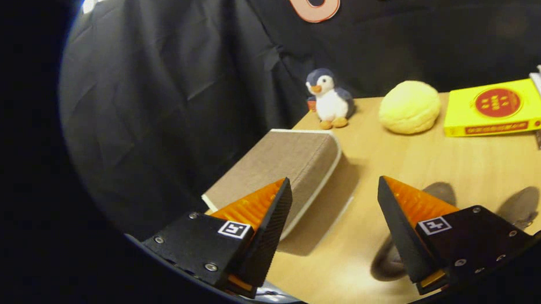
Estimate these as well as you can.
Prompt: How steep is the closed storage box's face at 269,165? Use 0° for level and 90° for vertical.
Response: 3 deg.

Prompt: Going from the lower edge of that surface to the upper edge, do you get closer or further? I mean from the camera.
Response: Further.

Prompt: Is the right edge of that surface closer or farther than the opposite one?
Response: Closer.

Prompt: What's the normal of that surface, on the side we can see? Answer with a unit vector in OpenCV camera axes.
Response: (-0.53, -0.65, -0.55)

